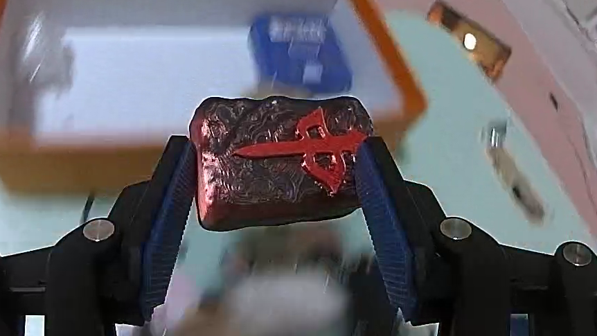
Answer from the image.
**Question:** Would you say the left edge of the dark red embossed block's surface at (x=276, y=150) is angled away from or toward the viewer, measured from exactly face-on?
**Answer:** toward

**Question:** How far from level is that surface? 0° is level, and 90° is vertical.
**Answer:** 8°

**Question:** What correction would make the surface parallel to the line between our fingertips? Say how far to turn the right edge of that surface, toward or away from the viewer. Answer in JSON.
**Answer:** {"turn": "toward", "degrees": 13}

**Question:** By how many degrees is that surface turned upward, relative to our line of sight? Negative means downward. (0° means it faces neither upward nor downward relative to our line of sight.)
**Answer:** 21

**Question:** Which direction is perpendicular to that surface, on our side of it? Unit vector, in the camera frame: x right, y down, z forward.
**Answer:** [0.29, -0.31, -0.91]

